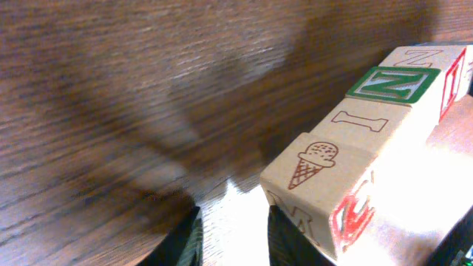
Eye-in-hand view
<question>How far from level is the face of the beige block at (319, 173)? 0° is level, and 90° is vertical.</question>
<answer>84 degrees</answer>
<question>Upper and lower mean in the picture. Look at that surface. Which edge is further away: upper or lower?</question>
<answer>The upper edge</answer>
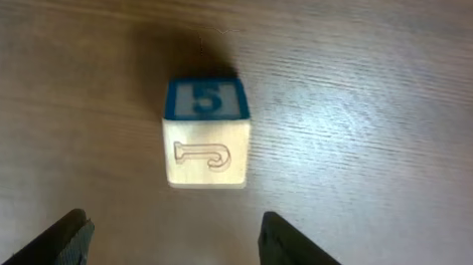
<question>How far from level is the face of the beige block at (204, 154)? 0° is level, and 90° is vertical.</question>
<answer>1 degree</answer>
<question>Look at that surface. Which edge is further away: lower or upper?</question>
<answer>The lower edge</answer>
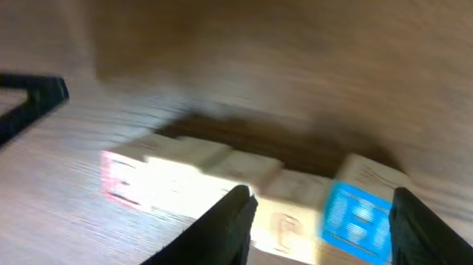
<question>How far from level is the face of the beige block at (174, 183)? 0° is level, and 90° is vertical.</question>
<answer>0 degrees</answer>
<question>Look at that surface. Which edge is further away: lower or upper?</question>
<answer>The lower edge</answer>
